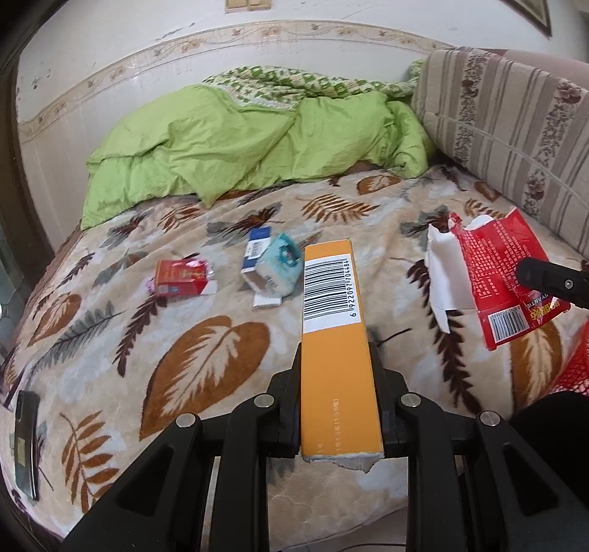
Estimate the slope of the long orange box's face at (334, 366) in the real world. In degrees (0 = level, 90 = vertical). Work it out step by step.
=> Normal (right, down, forward): [-0.28, -0.70, -0.65]
Up: [-0.10, -0.78, -0.61]
Result: 12°
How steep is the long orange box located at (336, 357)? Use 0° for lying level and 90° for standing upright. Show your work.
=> Ends: upper (330, 240); lower (342, 473)
Axis, lower to upper (right, down, forward): [0.07, -0.70, 0.71]
Up: [-0.10, -0.78, -0.61]
Result: 6°
